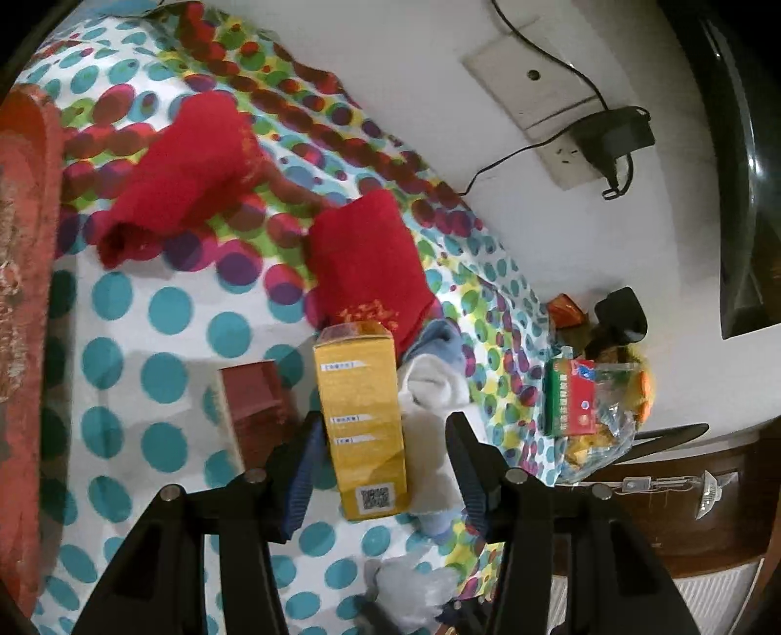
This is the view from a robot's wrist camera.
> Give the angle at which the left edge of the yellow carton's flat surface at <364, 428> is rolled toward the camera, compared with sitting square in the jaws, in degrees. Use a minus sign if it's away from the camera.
12
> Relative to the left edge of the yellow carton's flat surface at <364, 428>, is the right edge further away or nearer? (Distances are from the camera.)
Further away.
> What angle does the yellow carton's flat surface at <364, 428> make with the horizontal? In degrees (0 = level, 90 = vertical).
31 degrees.
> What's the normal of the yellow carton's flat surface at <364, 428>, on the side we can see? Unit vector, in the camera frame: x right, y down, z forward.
x=0.23, y=0.02, z=-0.97
